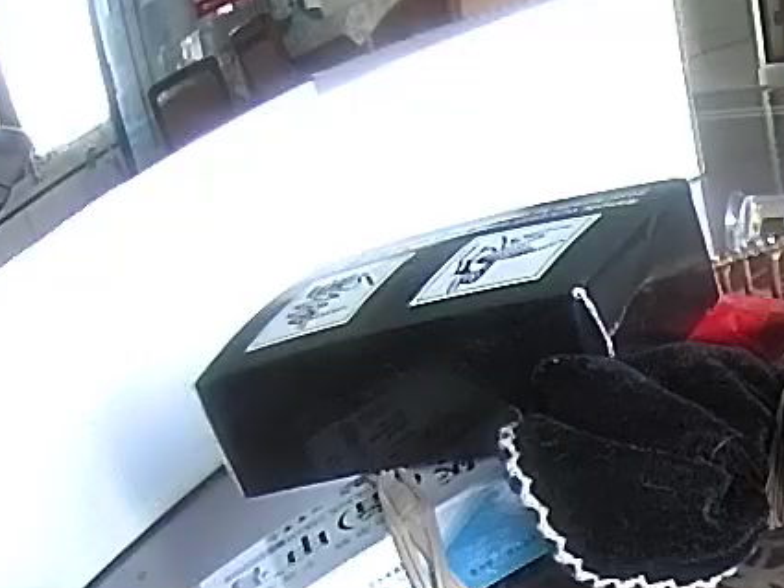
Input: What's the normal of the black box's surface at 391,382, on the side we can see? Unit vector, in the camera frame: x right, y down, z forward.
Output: x=-0.53, y=0.27, z=-0.80
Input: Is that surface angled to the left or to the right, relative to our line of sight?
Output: to the left
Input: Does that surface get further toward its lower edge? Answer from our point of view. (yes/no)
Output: yes
